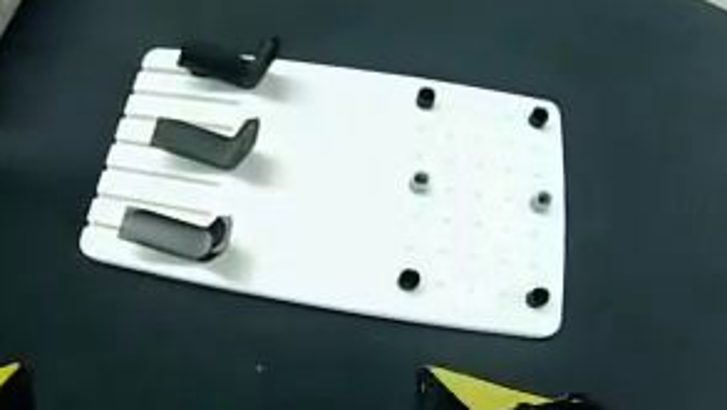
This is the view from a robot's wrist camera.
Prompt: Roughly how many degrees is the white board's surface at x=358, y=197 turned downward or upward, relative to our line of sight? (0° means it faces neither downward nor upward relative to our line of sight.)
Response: 22° upward

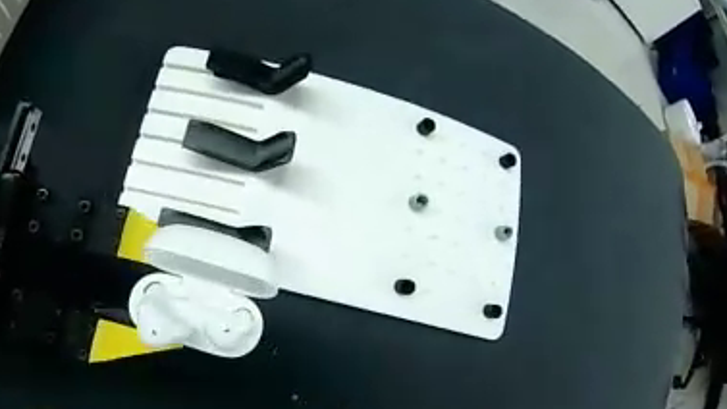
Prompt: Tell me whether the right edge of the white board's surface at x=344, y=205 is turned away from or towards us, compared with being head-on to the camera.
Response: away from us

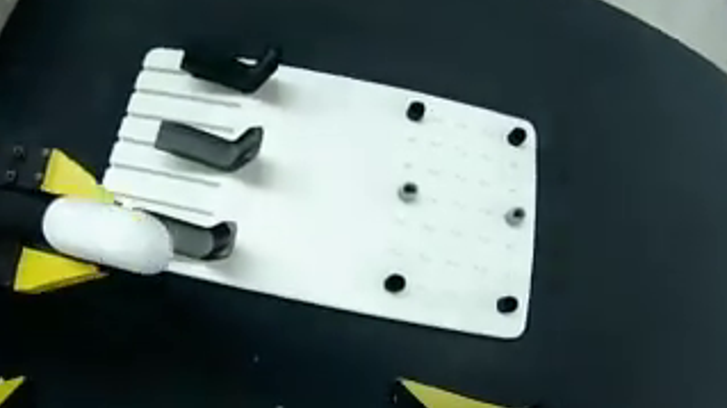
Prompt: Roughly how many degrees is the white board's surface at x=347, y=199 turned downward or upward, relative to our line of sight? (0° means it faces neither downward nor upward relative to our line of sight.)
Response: 17° upward

